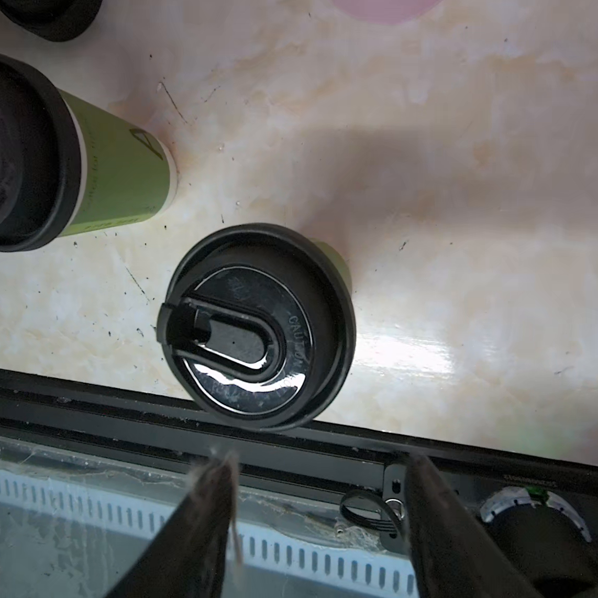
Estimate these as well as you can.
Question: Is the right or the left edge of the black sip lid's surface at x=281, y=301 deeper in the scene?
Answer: The left edge.

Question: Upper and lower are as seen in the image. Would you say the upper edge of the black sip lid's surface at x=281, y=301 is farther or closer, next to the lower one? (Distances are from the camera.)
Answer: Closer.

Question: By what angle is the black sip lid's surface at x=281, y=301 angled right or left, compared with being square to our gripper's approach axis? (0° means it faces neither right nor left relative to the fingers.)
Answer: 14 degrees left.

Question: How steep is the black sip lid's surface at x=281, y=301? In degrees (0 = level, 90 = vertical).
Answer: 1 degree.

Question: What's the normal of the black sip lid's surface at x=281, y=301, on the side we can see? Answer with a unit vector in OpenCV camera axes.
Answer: (-0.27, 0.23, -0.93)

